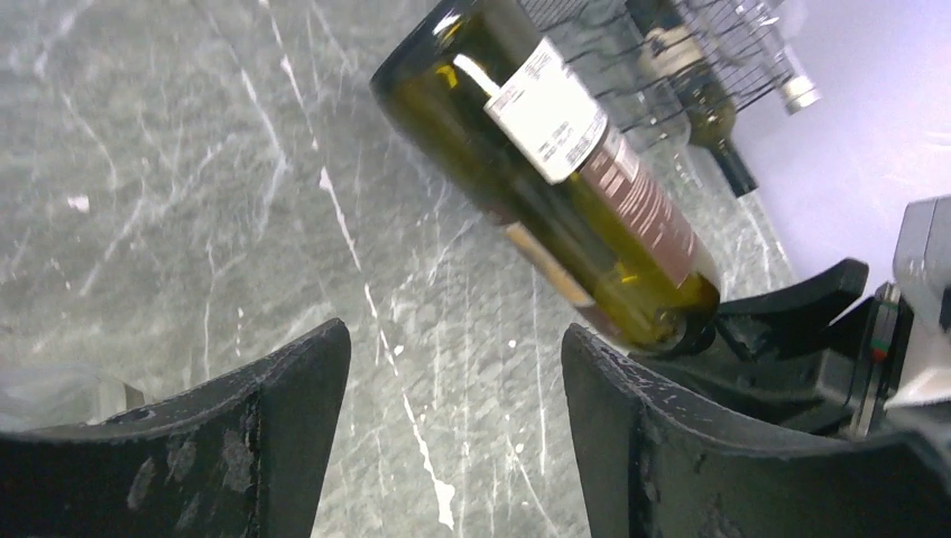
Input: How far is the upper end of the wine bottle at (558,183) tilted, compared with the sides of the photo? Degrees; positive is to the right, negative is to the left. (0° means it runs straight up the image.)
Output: -40
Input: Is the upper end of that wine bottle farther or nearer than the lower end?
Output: Nearer
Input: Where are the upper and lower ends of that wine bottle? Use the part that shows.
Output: (421,20) and (691,343)
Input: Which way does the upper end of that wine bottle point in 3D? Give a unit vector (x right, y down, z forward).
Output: (-0.66, -0.66, -0.35)
